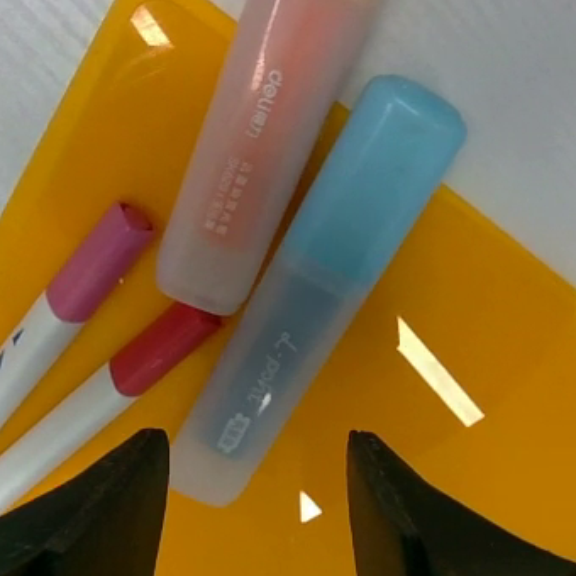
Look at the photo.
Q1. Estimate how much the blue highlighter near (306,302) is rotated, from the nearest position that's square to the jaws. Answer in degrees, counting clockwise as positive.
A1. 29

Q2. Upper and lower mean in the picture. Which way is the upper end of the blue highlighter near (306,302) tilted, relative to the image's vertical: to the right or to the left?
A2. To the right.

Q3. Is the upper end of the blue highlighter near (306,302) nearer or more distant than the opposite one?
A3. Nearer.

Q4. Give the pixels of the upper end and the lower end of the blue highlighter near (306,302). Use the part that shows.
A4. (430,91) and (191,498)

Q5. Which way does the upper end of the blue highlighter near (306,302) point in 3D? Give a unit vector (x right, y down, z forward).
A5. (0.46, -0.82, -0.35)

